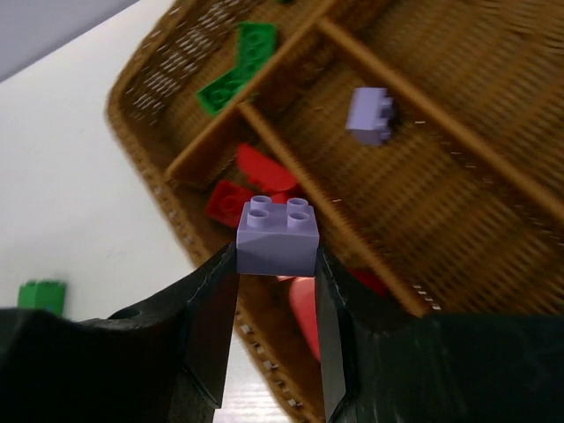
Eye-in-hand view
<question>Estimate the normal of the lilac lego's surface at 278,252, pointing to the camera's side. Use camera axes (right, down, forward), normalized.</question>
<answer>[0.01, 0.36, -0.93]</answer>
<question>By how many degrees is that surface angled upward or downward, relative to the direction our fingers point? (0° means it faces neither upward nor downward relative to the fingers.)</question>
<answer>up by 29 degrees</answer>
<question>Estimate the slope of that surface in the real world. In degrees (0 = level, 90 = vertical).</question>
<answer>39 degrees</answer>
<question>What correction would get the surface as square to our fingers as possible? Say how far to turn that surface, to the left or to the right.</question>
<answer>turn it left by 3 degrees</answer>
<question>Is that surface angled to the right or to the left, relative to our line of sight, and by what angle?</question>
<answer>0 degrees</answer>
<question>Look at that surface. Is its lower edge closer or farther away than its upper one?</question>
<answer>farther away</answer>
